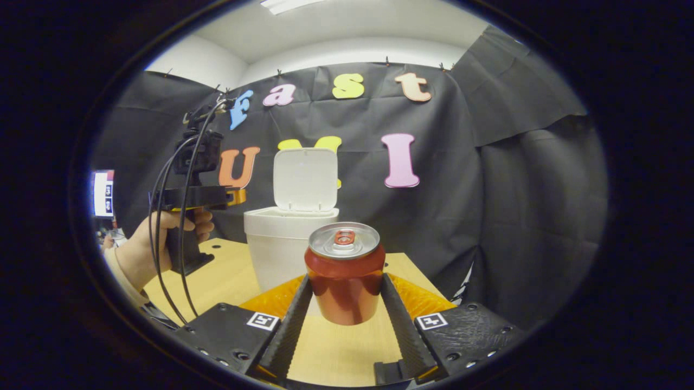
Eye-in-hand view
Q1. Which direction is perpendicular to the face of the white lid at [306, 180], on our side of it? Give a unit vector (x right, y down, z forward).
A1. [0.04, 0.11, -0.99]

